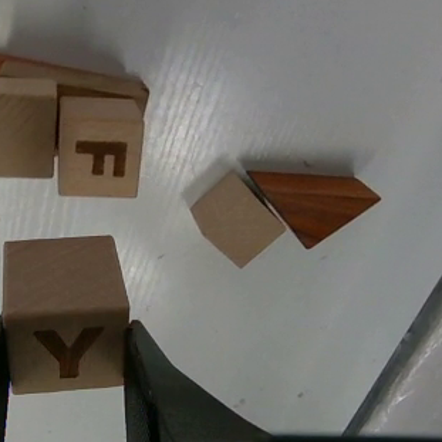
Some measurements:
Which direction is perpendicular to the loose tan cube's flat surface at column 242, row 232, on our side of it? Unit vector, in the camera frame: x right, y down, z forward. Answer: x=0.22, y=0.43, z=-0.88
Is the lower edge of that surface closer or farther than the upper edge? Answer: farther
